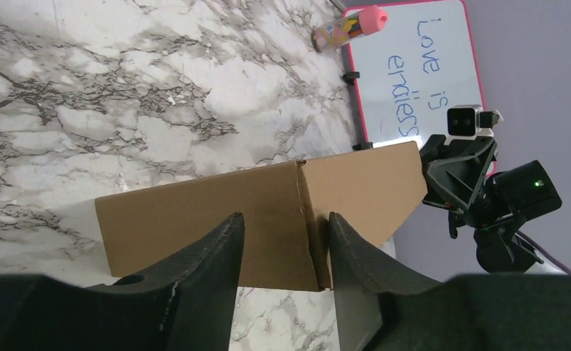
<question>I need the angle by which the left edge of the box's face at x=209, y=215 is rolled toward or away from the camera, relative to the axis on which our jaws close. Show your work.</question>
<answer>Normal (right, down, forward): (-0.54, 0.14, -0.83)
Line between the fingertips: (1.00, 0.00, -0.03)
Result: 31° away.</answer>
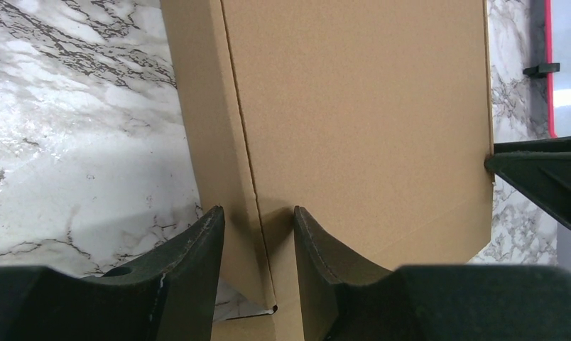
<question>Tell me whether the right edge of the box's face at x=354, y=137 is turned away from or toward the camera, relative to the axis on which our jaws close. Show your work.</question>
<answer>Normal (right, down, forward): (0.60, 0.03, -0.80)
Line between the fingertips: (1.00, 0.00, 0.05)
Result: Away.</answer>
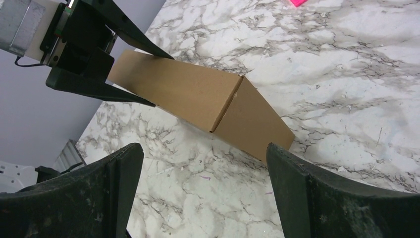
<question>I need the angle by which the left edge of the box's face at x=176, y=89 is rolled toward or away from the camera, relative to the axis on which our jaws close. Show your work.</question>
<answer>Normal (right, down, forward): (-0.57, -0.34, -0.75)
Line between the fingertips: (1.00, -0.01, -0.01)
Result: 34° away.</answer>
